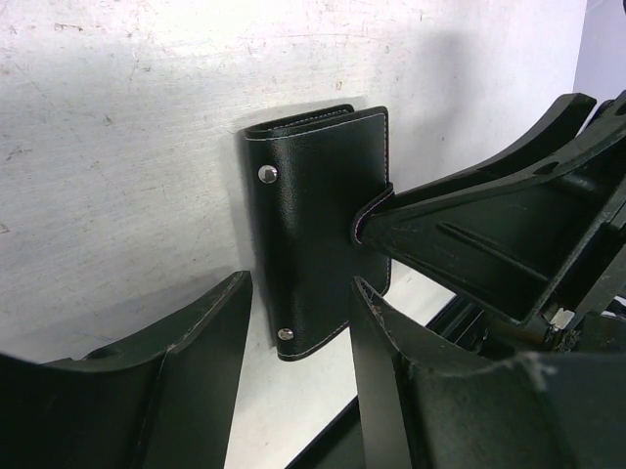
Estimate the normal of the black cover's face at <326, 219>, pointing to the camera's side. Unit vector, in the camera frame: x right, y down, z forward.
[0.69, 0.22, -0.69]
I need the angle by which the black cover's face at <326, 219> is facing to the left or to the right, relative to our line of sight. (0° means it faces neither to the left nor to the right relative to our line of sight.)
To the right by 47°
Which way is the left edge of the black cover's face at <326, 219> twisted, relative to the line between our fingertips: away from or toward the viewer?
Toward the viewer
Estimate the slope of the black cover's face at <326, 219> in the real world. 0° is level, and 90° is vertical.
3°
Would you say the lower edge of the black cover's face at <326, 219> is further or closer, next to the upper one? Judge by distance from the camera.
Further
